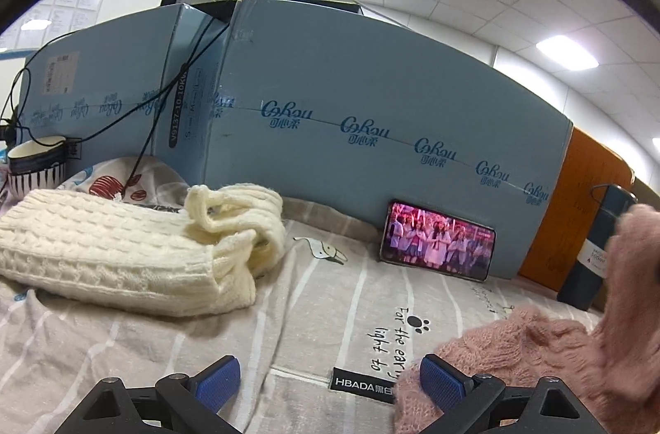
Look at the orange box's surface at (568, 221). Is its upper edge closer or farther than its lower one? Closer
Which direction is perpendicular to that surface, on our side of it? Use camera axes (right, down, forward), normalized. [-0.31, 0.21, -0.93]
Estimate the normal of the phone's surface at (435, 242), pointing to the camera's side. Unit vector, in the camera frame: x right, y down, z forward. [0.16, -0.08, -0.98]
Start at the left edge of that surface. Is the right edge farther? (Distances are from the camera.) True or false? True
